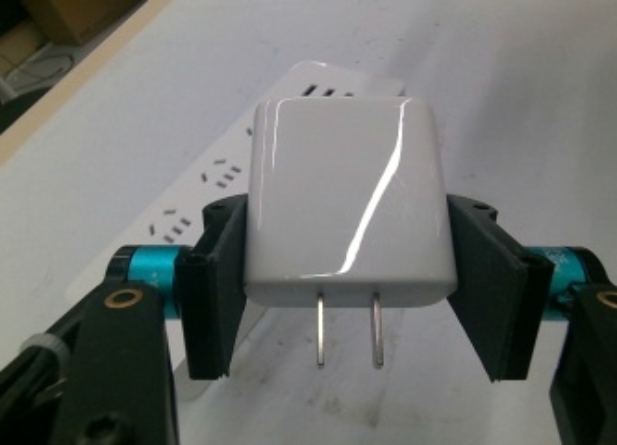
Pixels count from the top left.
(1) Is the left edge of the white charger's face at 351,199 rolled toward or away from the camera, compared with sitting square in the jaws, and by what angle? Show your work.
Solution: Normal (right, down, forward): [-0.04, -0.40, -0.91]
Line between the fingertips: [1.00, 0.00, 0.00]
Result: 2 degrees away from the camera.
